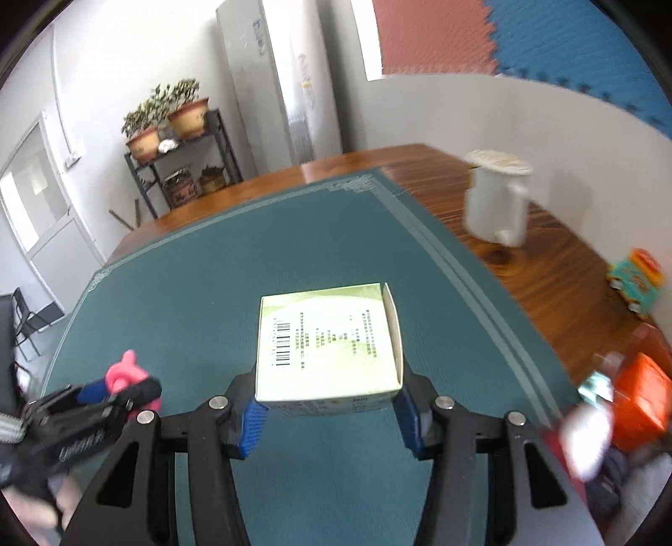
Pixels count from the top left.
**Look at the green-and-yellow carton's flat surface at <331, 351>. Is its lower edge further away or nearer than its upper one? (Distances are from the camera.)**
nearer

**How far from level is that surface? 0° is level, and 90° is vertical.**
10°

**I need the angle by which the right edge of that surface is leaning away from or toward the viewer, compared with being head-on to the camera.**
7° toward

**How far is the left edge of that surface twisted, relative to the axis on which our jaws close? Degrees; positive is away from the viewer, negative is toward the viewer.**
7

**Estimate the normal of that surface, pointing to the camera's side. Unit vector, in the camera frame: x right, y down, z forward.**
(-0.10, -0.64, -0.76)

